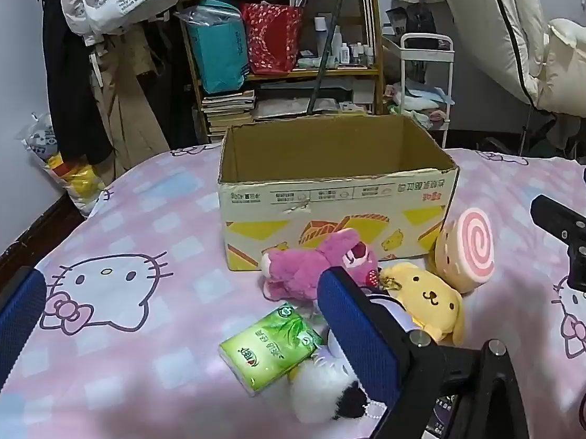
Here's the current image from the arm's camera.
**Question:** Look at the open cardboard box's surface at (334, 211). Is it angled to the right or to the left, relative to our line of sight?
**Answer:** Right

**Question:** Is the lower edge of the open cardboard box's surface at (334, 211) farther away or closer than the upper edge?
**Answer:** Farther away

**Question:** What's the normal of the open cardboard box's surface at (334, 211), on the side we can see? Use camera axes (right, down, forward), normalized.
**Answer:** [0.10, 0.64, -0.76]

